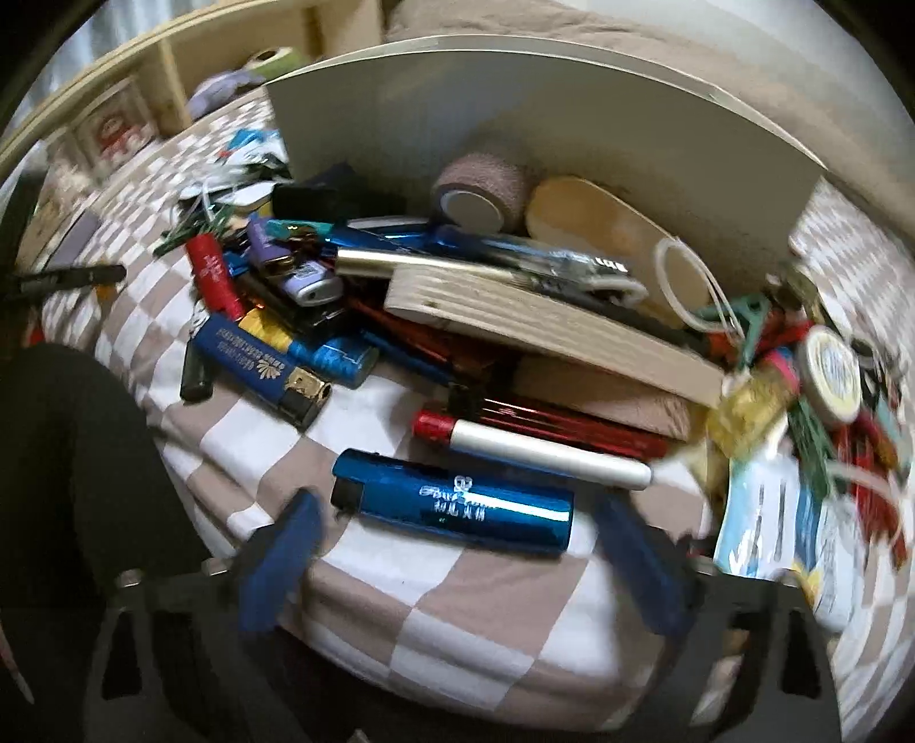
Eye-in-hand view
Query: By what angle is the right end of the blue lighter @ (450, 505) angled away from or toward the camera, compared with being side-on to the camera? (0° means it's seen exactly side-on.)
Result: toward by 8°
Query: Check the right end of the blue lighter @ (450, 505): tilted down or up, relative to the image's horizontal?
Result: down
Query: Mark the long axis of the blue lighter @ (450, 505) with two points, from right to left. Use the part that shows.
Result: (572, 529) and (331, 473)
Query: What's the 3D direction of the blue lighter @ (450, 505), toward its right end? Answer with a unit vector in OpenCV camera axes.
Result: [0.97, 0.17, -0.18]
